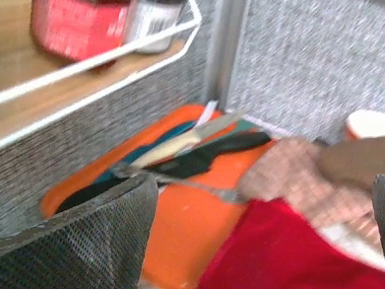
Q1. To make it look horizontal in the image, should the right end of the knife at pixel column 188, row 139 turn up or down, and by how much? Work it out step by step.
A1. Ends: right column 241, row 113; left column 132, row 166
Result: turn it down by 26°

